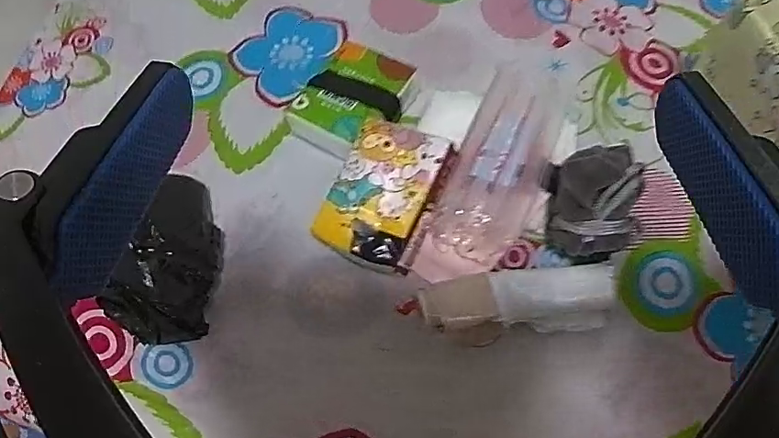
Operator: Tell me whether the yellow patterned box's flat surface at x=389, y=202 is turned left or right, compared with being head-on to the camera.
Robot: left
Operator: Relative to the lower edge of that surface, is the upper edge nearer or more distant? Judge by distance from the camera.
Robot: more distant
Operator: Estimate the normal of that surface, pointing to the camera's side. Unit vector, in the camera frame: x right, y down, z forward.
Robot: [-0.14, -0.22, -0.97]
